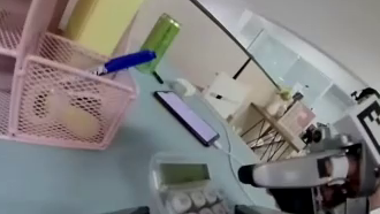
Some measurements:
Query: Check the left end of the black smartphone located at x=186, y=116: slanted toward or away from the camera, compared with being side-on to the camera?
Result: Away from the camera.
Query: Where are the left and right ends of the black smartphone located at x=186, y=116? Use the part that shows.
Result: x=157, y=89 and x=214, y=142
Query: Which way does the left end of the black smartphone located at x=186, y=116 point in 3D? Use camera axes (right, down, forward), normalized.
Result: [-0.72, -0.66, 0.22]
